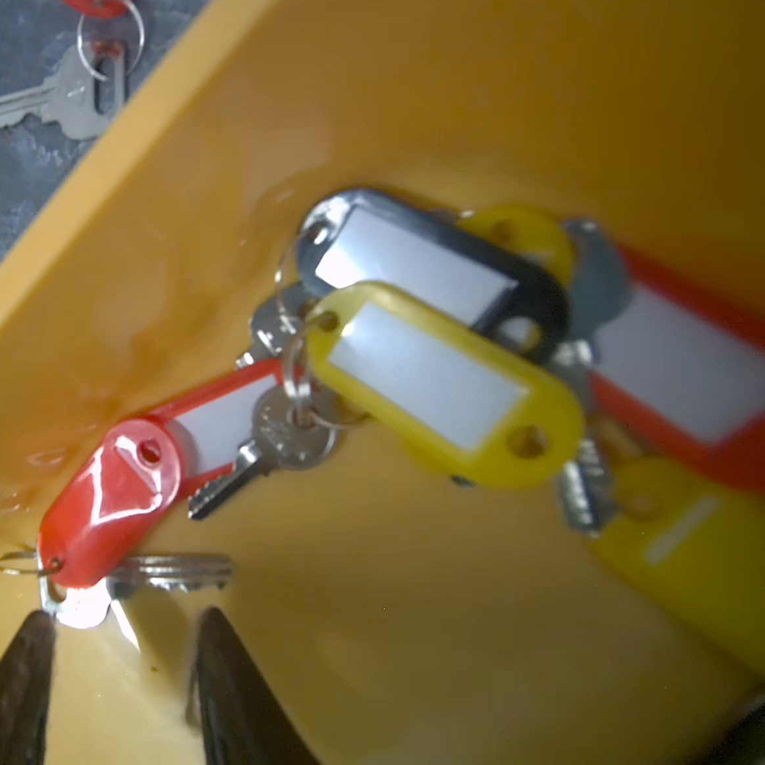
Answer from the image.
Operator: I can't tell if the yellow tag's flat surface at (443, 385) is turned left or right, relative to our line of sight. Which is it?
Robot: Right.
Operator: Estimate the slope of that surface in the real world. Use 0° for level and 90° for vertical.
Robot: 2 deg.
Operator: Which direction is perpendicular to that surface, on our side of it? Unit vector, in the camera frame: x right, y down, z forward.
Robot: x=0.17, y=0.01, z=-0.99
